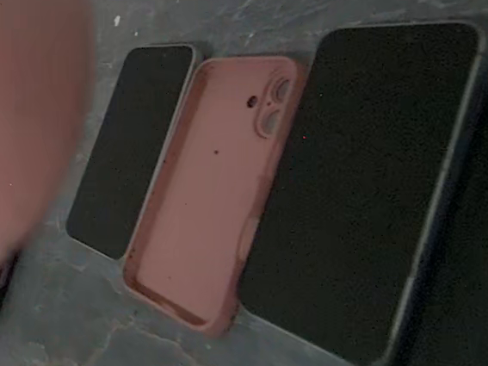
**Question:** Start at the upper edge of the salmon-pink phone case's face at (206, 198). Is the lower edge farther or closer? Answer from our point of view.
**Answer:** Closer

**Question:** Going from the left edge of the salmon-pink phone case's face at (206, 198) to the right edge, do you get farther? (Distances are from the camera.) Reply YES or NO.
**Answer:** NO

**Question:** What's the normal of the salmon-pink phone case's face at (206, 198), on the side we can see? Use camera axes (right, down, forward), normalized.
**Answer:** x=-0.64, y=-0.36, z=-0.68

